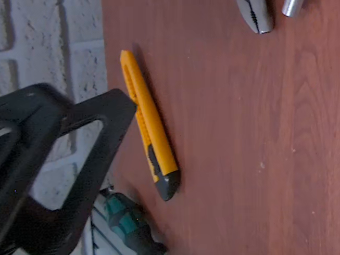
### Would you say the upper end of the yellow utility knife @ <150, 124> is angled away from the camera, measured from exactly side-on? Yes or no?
Yes.

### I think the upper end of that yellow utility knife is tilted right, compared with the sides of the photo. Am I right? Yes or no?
No.

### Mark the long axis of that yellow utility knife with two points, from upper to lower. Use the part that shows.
<126, 49> and <174, 197>

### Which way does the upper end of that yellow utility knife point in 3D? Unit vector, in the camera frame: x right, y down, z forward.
(-0.32, -0.91, 0.26)

